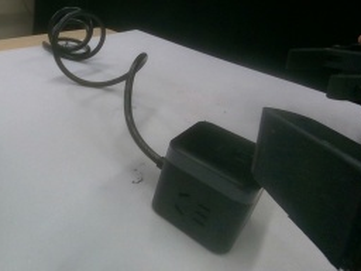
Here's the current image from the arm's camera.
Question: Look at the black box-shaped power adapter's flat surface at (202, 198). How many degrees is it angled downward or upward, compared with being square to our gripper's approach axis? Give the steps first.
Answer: Normal (right, down, forward): [-0.44, 0.32, -0.84]
Fingers: [-0.26, -0.40, 0.88]
Result: Downward by 1°

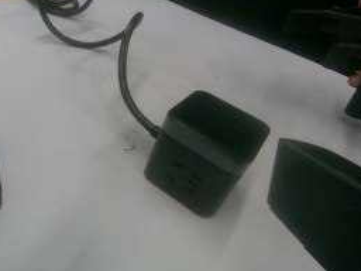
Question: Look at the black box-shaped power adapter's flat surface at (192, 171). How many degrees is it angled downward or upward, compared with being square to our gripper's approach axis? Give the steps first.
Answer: Normal (right, down, forward): [-0.41, 0.40, -0.82]
Fingers: [-0.23, -0.31, 0.92]
Result: Downward by 12°

